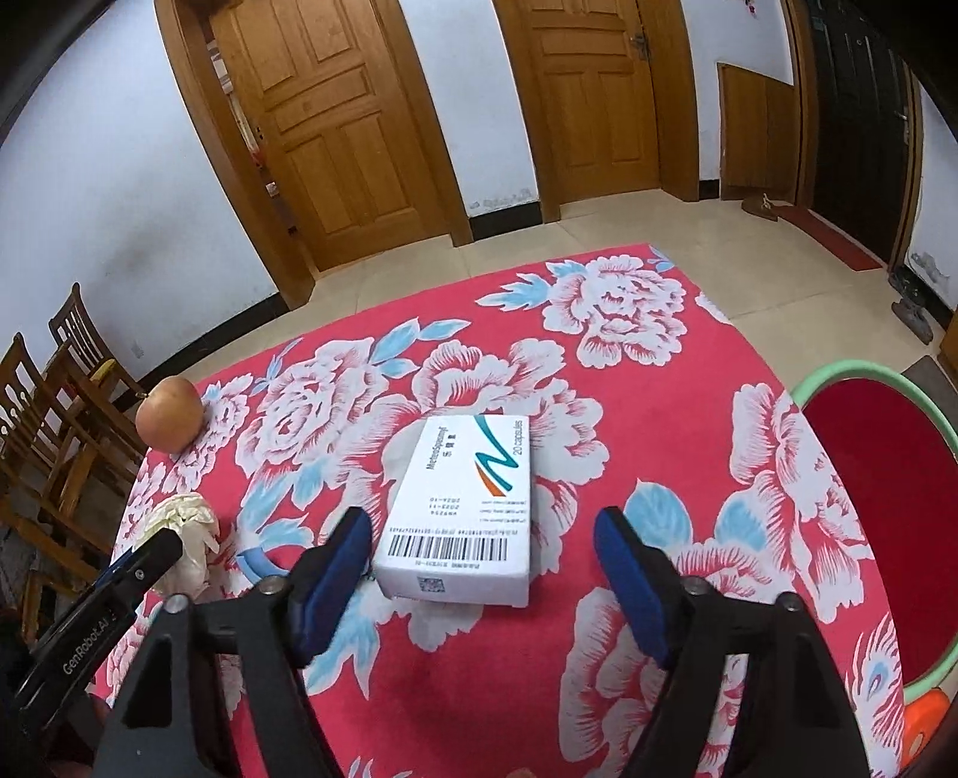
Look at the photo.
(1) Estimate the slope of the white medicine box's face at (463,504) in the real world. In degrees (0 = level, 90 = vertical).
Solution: 20 degrees
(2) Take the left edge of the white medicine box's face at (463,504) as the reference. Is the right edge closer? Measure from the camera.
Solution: yes
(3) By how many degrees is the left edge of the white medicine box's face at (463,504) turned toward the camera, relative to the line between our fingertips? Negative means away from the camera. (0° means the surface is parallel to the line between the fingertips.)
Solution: -5
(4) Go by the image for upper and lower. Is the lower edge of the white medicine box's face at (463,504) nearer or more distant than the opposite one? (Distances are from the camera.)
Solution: nearer
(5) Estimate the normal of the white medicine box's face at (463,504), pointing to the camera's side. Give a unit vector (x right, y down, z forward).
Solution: x=-0.08, y=-0.88, z=-0.46
